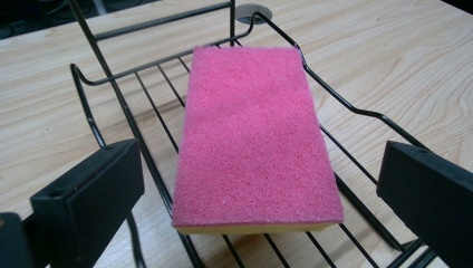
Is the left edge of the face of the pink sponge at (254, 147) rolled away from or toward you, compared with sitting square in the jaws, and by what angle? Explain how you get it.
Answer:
Normal (right, down, forward): [0.05, -0.57, -0.82]
Line between the fingertips: [1.00, 0.00, 0.00]
Result: Toward me by 3°.
